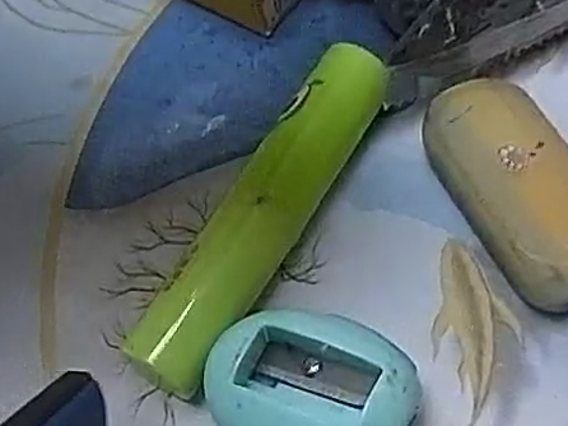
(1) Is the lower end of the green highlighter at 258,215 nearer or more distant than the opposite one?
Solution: Nearer.
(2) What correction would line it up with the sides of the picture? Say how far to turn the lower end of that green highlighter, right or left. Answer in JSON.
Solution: {"turn": "right", "degrees": 34}
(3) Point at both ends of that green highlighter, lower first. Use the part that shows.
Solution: 147,378 and 370,52
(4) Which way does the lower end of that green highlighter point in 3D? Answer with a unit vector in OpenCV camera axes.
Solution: (-0.53, 0.79, -0.31)
